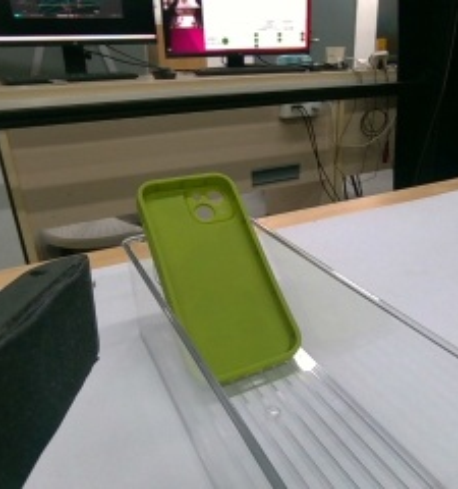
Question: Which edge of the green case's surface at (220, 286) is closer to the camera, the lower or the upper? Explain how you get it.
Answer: Normal (right, down, forward): [0.17, -0.51, -0.84]
Result: The lower edge.

